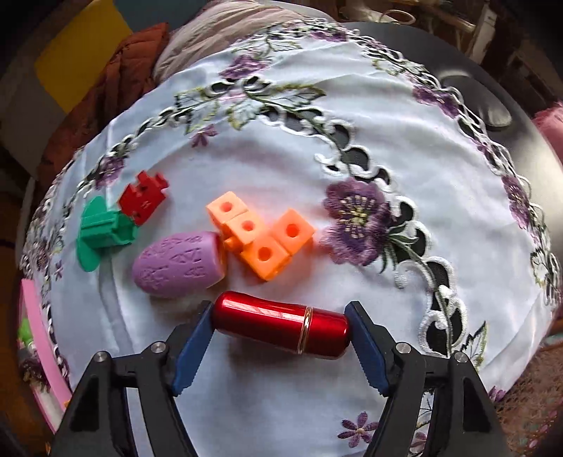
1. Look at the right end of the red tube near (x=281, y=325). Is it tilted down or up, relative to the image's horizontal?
down
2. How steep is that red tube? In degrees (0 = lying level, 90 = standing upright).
2°
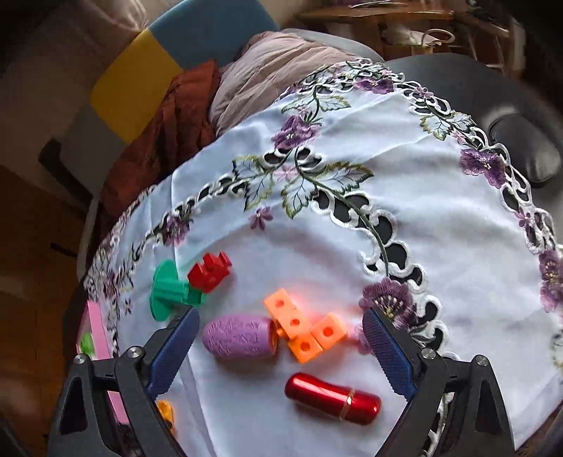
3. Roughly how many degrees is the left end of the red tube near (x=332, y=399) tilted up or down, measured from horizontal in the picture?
up by 20°
